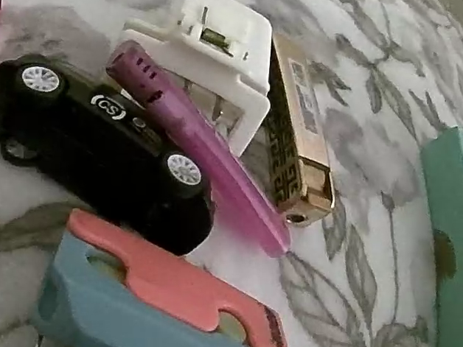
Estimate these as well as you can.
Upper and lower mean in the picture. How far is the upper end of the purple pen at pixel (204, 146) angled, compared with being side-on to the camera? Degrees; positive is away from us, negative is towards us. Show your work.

Ends: upper (117, 46); lower (278, 256)
Axis, lower to upper (right, down, forward): x=-0.50, y=-0.71, z=-0.50
Result: -27

